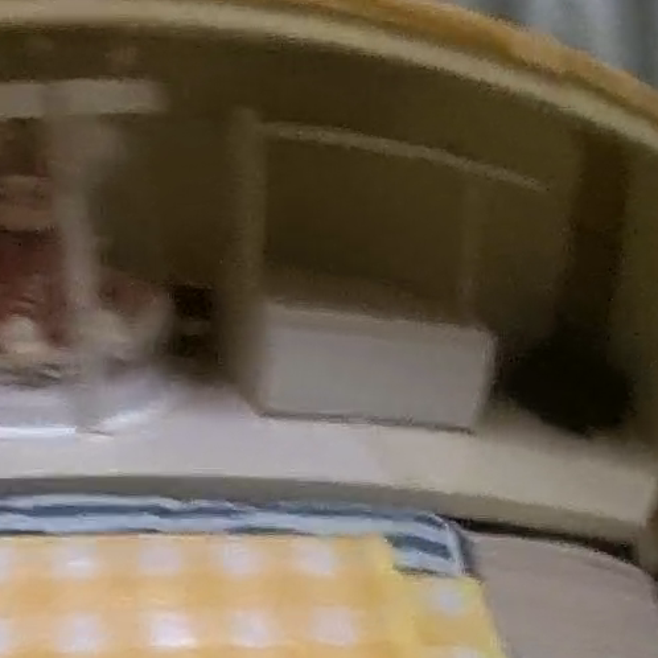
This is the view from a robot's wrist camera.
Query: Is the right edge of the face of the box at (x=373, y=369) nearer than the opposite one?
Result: no
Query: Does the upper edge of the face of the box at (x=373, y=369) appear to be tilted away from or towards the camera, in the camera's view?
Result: towards the camera
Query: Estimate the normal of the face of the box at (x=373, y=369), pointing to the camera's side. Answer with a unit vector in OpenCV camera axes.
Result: [0.37, 0.25, -0.89]
